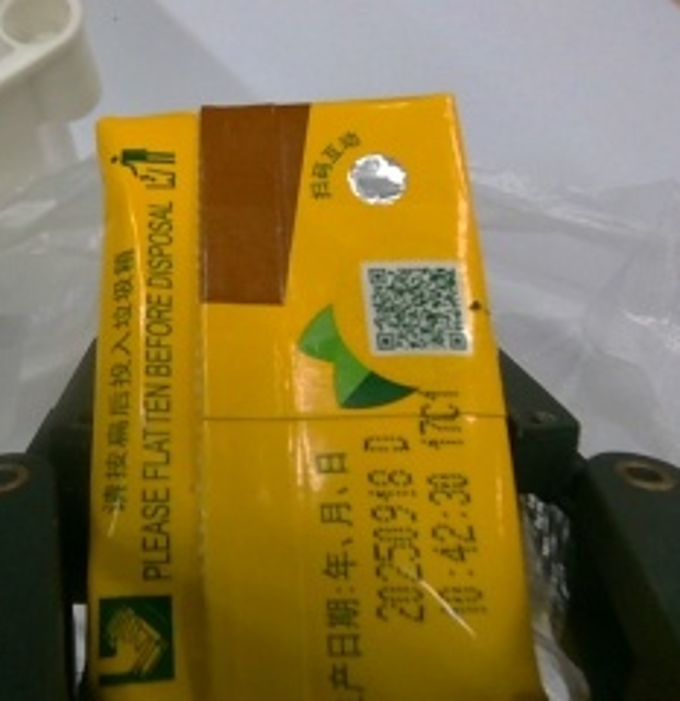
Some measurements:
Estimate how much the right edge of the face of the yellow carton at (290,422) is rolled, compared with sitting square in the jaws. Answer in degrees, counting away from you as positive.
-4
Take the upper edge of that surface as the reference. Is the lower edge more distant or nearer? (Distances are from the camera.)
Nearer
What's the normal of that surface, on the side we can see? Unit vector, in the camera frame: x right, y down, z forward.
[0.07, -0.31, -0.95]
